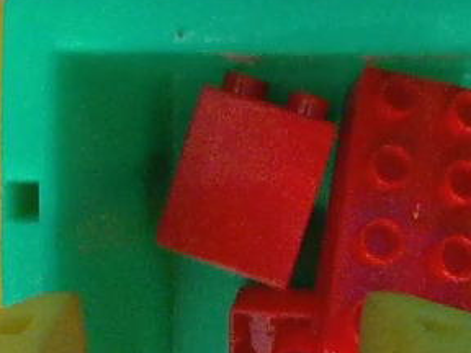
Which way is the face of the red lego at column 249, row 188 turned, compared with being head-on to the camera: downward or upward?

downward

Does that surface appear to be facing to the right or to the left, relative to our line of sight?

to the left

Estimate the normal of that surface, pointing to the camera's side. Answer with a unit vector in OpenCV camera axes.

[-0.16, 0.15, -0.98]

